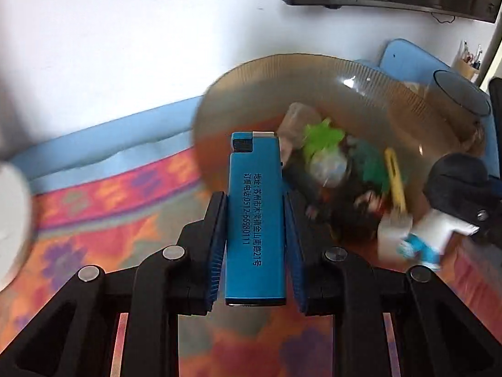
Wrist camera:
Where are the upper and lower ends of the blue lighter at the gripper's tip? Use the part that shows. x=253, y=132 and x=254, y=305
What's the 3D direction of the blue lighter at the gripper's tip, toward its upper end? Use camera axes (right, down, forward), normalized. x=0.00, y=-0.89, z=0.46
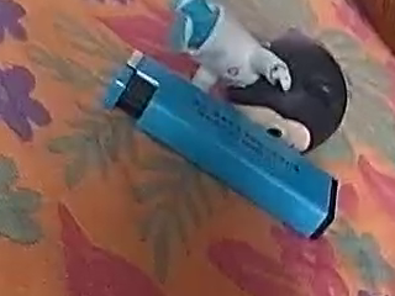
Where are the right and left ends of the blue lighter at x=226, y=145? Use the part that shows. x=333, y=219 and x=116, y=74
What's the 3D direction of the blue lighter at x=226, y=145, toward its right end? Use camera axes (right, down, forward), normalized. x=0.84, y=0.54, z=0.10
